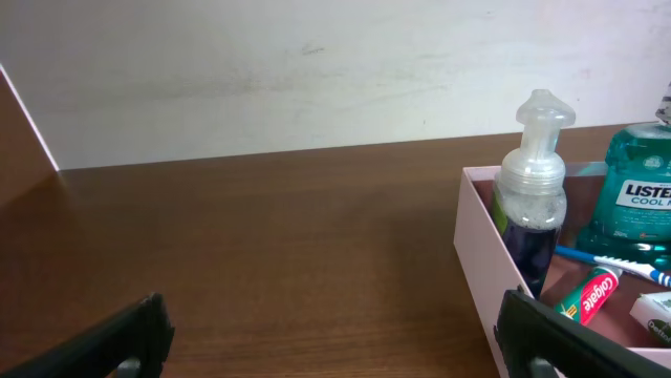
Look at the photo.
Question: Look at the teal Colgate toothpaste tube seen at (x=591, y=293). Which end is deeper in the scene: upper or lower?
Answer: Upper

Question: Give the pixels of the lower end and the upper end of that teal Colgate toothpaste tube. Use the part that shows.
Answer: (x=568, y=319) and (x=614, y=266)

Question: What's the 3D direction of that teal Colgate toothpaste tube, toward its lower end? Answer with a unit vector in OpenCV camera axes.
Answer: x=-0.80, y=0.35, z=-0.49

